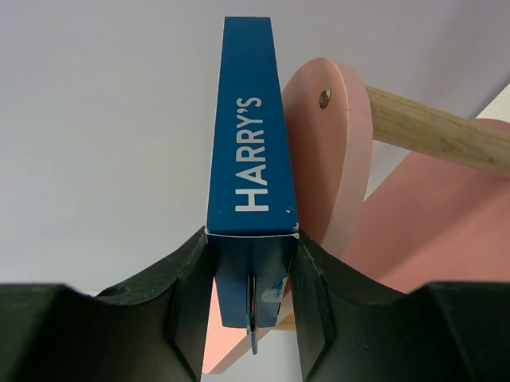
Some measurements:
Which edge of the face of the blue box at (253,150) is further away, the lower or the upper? The upper edge
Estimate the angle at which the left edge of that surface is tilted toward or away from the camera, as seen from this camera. Toward the camera by 1 degree
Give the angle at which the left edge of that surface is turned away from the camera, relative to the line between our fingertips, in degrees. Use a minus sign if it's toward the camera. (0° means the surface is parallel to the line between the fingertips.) 0
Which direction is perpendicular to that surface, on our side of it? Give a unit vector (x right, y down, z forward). (0.02, -0.63, -0.77)
